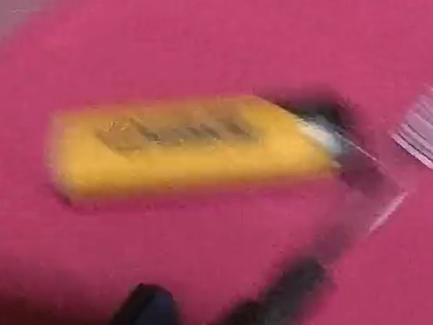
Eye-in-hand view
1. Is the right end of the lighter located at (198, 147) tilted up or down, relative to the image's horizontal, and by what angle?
4° up.
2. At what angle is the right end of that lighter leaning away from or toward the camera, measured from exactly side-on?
0°.
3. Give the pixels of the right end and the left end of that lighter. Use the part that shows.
(351, 136) and (46, 158)
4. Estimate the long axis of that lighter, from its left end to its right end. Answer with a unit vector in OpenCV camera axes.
(1.00, -0.08, 0.03)
